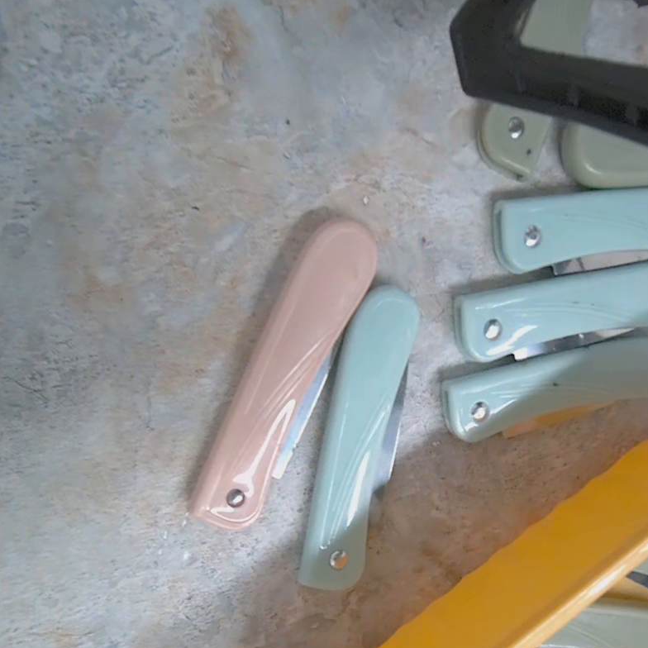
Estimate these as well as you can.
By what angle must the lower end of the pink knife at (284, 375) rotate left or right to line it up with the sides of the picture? Turn it right by 25°
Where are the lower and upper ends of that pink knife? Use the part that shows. (214, 525) and (357, 221)
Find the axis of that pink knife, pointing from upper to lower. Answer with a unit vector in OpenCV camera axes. x=-0.47, y=0.88, z=-0.05
